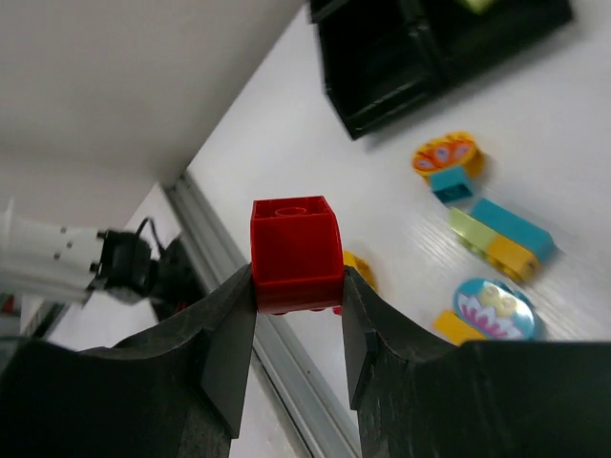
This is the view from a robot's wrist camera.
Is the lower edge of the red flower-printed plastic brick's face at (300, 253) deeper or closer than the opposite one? closer
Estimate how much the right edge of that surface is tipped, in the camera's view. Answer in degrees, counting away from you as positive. 2
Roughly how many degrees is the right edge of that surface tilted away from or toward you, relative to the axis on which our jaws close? 4° away
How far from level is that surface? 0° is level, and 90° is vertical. 42°
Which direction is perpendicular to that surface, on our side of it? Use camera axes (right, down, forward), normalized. x=0.04, y=-0.31, z=-0.95
